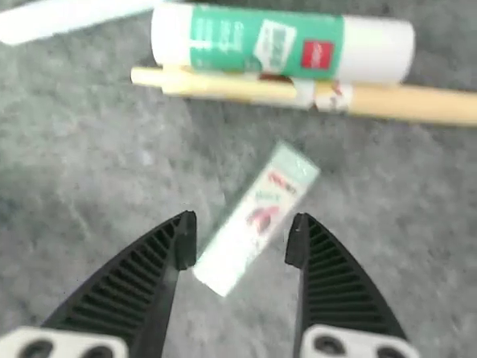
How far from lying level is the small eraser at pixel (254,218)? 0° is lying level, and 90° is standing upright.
8°
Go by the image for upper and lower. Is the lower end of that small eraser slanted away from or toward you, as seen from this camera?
away from me
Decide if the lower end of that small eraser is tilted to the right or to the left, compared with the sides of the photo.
to the left
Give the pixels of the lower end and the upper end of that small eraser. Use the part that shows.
(206,286) and (301,153)
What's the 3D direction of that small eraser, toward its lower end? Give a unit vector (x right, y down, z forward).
[-0.57, 0.81, 0.13]
